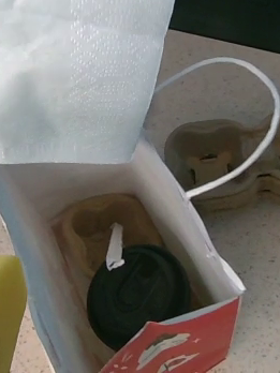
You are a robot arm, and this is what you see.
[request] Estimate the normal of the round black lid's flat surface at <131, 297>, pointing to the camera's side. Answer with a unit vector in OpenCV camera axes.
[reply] [-0.32, -0.50, -0.81]
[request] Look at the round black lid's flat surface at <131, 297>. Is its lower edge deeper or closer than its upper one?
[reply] Closer
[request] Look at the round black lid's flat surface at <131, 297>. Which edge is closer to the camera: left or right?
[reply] The right edge
